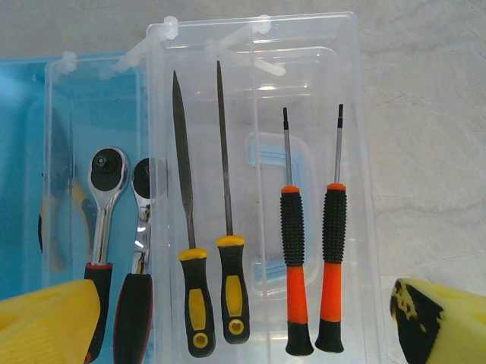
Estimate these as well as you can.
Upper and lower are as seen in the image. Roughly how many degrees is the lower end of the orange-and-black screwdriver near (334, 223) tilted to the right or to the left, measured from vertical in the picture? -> left by 3 degrees
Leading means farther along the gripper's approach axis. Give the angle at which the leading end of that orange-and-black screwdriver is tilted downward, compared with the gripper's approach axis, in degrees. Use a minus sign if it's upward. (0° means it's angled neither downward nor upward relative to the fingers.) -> -56
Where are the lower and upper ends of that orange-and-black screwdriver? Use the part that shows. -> (327, 351) and (340, 104)
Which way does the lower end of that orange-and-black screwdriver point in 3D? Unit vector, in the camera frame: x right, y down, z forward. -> (-0.09, 0.99, -0.14)
